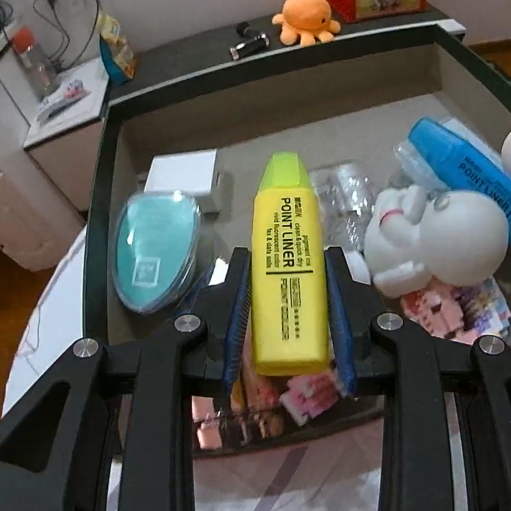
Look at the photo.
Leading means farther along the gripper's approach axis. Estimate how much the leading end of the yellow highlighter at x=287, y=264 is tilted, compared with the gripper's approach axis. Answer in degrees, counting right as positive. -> 0
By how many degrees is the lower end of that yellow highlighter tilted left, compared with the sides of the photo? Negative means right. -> -1
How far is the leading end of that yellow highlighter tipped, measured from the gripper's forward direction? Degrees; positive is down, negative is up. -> -35
